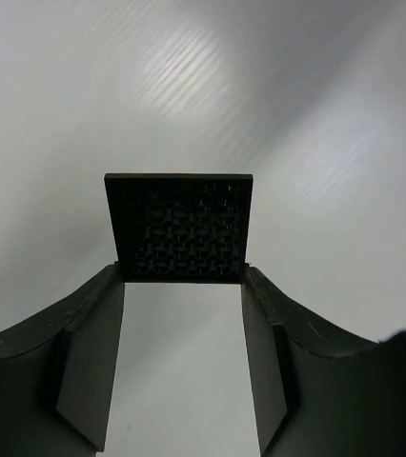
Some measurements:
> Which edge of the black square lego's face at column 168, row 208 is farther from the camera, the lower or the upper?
The lower edge.
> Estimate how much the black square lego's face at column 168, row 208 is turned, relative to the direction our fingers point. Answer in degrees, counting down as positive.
-12
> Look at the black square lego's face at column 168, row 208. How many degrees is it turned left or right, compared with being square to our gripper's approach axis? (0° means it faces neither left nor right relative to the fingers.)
Left by 2 degrees.
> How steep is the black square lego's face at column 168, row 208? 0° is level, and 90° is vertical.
24 degrees.
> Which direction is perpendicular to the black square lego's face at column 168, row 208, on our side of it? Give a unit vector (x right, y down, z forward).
(-0.03, 0.61, -0.79)
